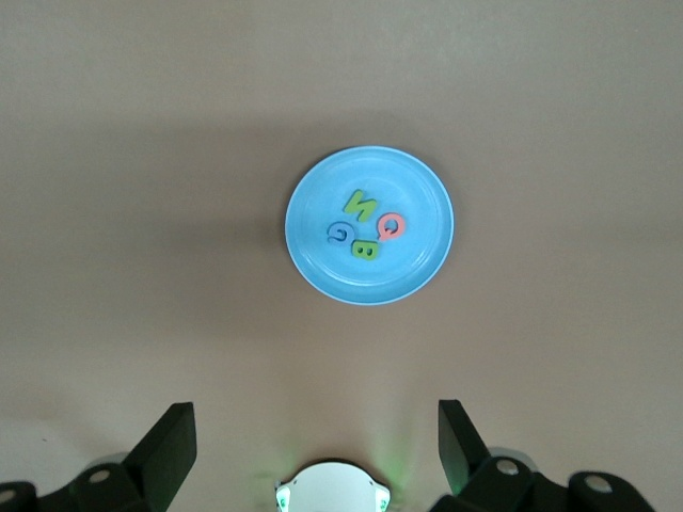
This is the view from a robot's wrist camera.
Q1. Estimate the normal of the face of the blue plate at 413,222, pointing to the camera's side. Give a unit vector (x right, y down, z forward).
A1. [-0.02, 0.38, -0.92]

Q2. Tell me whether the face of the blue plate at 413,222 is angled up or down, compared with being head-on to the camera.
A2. Down.

